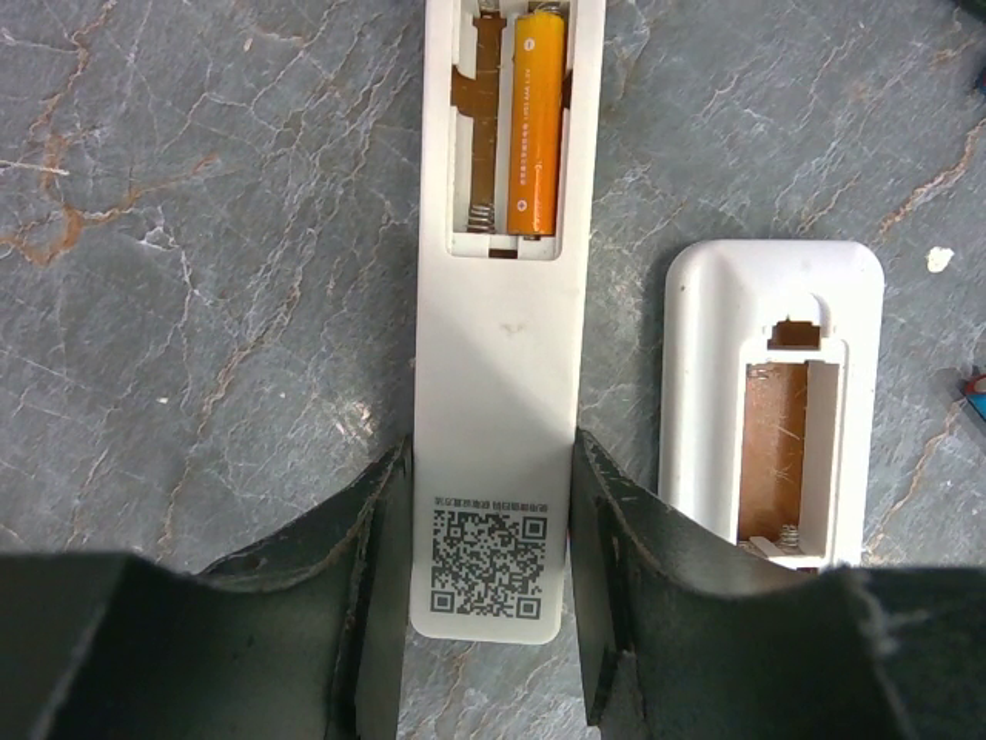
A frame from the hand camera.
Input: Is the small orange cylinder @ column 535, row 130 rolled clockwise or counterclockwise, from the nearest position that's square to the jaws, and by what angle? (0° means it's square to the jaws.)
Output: clockwise by 4°
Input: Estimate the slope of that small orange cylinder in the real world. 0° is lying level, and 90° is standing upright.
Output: 1°
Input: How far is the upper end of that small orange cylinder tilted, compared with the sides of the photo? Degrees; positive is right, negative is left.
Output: 3
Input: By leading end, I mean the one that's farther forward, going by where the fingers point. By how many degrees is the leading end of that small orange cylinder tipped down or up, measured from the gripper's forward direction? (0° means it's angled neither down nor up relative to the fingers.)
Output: up by 48°
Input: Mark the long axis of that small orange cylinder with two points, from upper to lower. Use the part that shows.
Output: column 541, row 11 and column 530, row 235
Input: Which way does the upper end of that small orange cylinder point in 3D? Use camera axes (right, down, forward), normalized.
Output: x=0.04, y=-0.99, z=-0.14
